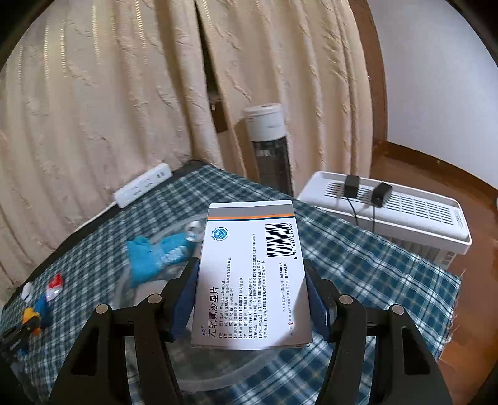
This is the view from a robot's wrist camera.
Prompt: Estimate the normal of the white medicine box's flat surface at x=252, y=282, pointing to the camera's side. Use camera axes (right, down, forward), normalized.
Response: [-0.06, -0.70, -0.72]

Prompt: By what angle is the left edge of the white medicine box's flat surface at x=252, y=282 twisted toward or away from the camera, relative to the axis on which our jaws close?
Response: away from the camera by 4 degrees

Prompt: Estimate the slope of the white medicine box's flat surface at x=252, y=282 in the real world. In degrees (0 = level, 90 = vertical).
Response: 15 degrees

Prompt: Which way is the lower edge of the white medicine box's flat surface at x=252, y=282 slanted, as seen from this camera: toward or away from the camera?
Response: toward the camera

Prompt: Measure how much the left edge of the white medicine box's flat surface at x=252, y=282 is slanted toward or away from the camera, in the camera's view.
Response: away from the camera by 3 degrees

